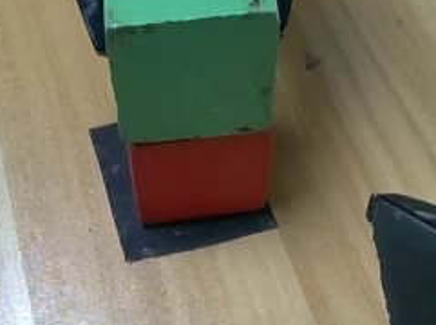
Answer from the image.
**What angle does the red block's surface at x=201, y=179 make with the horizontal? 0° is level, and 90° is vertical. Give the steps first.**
Normal (right, down, forward): x=0.16, y=0.77, z=-0.61
Up: x=0.05, y=-0.55, z=-0.83
Result: 85°.

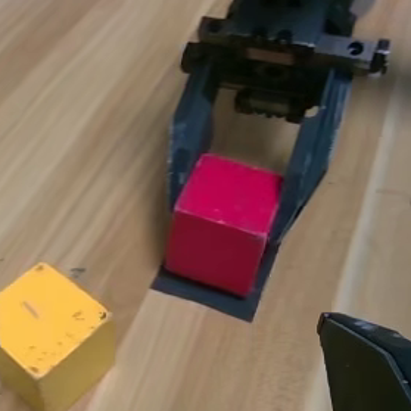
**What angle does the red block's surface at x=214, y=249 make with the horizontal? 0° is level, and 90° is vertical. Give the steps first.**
Normal (right, down, forward): x=-0.32, y=0.57, z=-0.75
Up: x=0.10, y=-0.72, z=-0.69
Result: 86°.

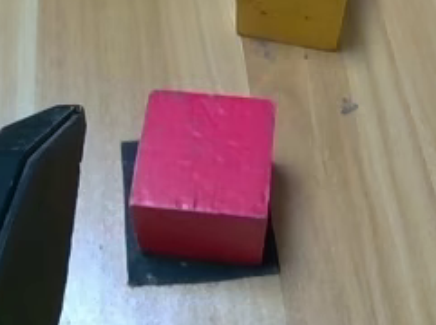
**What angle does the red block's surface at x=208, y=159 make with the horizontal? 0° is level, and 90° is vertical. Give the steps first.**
Normal (right, down, forward): x=0.01, y=-0.44, z=-0.90
Up: x=0.01, y=-0.47, z=-0.88
Result: 1°.

